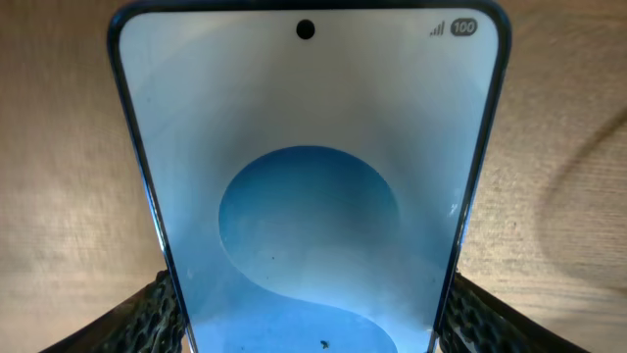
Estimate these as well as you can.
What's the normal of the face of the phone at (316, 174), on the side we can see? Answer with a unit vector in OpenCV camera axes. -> x=-0.02, y=0.42, z=-0.91
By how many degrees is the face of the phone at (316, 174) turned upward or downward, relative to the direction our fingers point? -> 1 degree upward
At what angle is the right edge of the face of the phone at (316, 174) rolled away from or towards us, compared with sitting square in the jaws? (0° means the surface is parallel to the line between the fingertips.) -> 1 degree towards us
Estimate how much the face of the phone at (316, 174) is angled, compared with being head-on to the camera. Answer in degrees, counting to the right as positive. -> -1
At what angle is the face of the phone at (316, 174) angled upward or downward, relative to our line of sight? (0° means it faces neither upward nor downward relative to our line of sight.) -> 25 degrees downward
